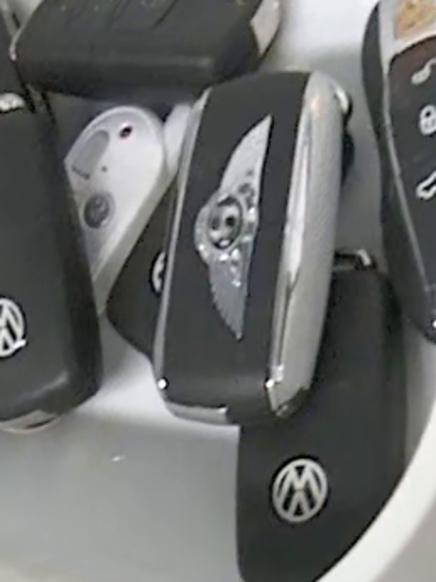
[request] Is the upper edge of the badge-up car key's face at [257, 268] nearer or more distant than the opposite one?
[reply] more distant
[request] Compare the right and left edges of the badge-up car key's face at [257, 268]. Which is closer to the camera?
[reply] the right edge
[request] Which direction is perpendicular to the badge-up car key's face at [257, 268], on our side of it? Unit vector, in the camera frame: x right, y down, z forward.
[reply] [-0.51, -0.37, -0.78]
